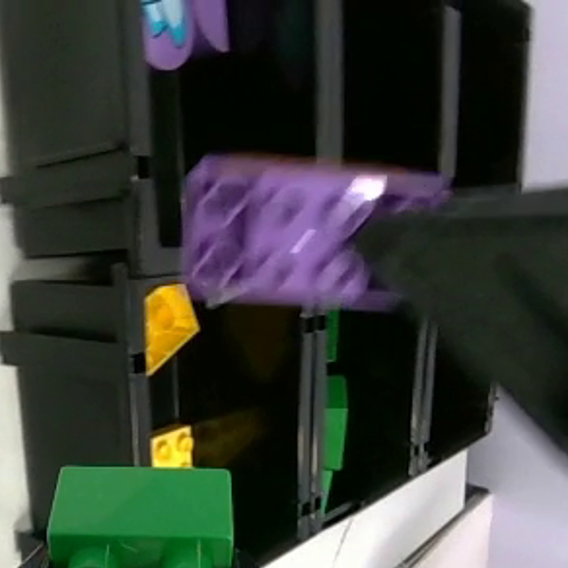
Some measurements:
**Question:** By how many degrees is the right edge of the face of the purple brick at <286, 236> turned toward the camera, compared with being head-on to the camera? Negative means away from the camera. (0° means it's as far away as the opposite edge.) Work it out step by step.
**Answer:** Normal (right, down, forward): x=0.05, y=0.20, z=-0.98
Result: -3

